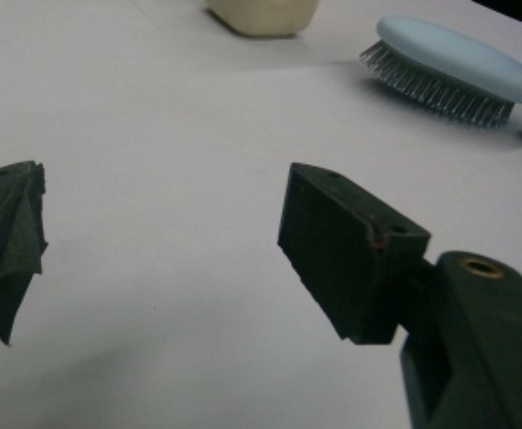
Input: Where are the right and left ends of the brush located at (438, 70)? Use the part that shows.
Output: (518, 111) and (370, 34)
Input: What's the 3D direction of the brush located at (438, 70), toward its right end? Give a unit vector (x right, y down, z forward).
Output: x=0.77, y=0.63, z=-0.11
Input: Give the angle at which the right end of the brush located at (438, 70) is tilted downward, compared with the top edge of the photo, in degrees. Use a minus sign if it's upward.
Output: 28
